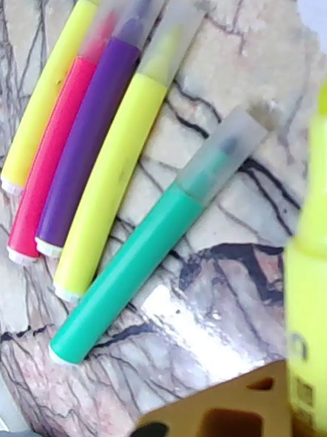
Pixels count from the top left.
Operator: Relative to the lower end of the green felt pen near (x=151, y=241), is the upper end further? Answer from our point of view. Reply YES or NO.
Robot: NO
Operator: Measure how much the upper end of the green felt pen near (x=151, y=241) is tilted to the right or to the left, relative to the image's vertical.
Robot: right by 39°
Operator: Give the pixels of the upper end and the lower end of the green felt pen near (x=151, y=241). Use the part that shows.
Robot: (x=254, y=116) and (x=57, y=363)
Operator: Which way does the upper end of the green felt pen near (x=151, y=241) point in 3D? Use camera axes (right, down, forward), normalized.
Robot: x=0.61, y=-0.74, z=-0.29
